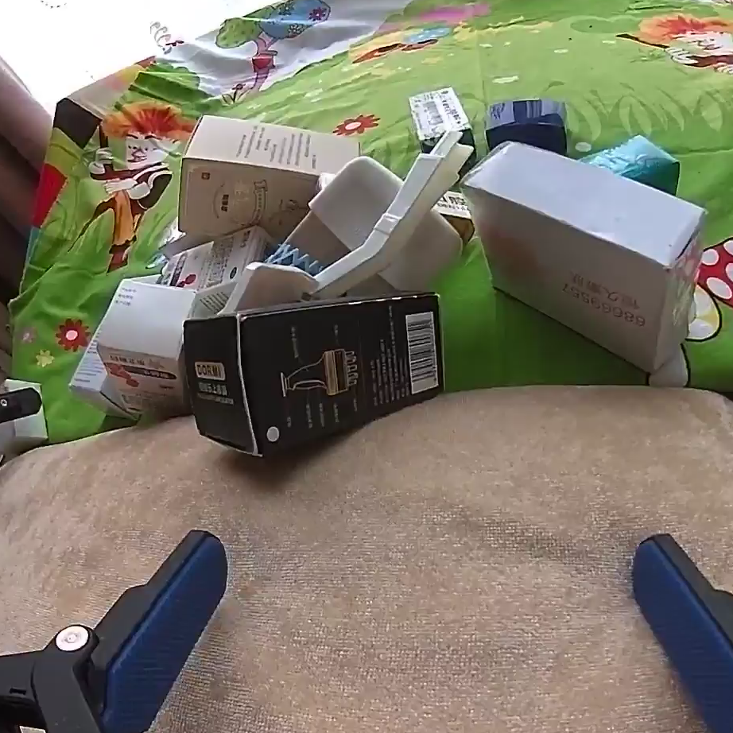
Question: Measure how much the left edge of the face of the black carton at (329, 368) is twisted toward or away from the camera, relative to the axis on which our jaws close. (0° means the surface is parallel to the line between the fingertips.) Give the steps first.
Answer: Normal (right, down, forward): (0.67, 0.02, -0.74)
Line between the fingertips: (0.99, 0.00, -0.12)
Result: 49 deg toward

